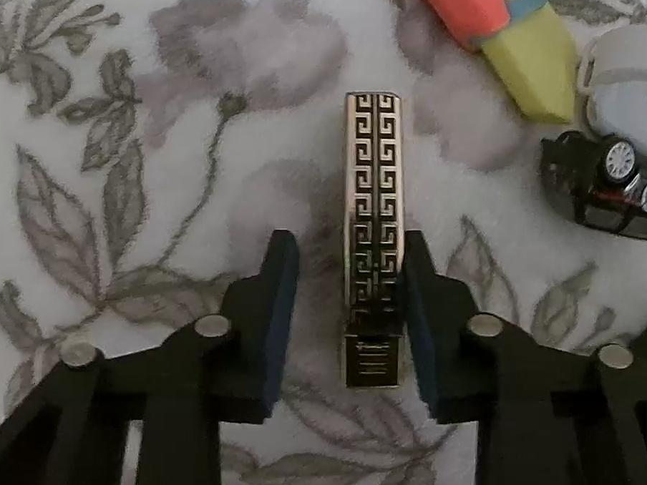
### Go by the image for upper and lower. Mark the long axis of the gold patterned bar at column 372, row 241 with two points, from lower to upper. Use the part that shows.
column 370, row 388 and column 371, row 92

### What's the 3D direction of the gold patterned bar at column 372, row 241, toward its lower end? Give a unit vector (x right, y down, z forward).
x=-0.01, y=1.00, z=0.01

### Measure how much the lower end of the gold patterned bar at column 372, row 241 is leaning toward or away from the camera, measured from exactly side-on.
1 degree away from the camera

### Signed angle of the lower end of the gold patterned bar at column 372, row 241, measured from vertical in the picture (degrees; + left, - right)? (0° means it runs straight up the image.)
0

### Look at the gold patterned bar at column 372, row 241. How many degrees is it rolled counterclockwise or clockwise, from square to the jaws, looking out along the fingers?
0 degrees

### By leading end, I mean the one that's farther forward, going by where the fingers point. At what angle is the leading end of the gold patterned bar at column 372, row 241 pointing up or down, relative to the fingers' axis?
61 degrees up

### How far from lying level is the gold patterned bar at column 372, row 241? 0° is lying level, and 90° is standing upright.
2 degrees

